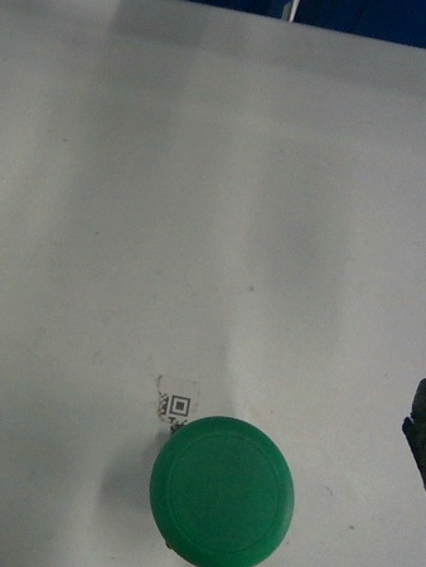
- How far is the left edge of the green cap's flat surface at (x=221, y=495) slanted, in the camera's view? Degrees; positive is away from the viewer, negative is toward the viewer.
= -6
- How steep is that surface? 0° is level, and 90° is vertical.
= 3°.
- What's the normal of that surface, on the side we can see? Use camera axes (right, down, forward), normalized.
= x=0.09, y=-0.38, z=-0.92
